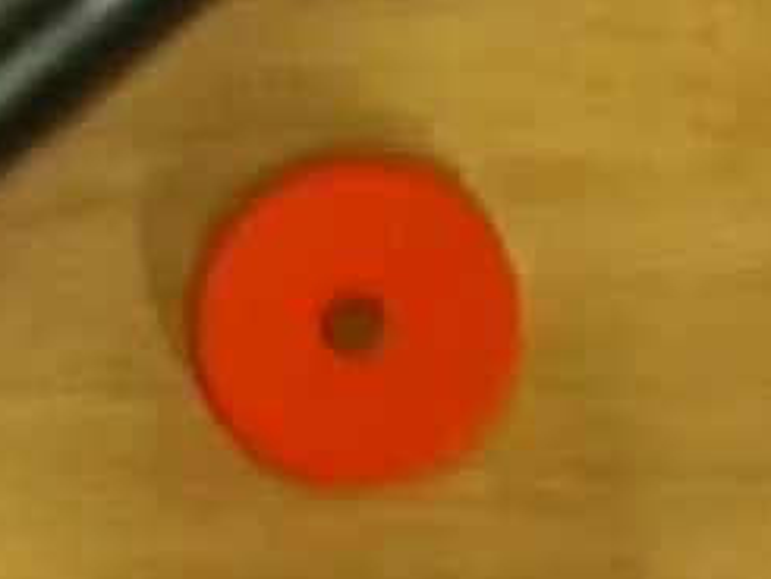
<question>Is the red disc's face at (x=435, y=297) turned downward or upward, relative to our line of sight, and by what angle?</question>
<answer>9 degrees downward</answer>
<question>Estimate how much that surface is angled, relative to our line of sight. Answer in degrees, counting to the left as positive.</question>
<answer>-9</answer>
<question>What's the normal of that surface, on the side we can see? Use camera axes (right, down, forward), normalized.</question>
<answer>[0.14, 0.14, -0.98]</answer>
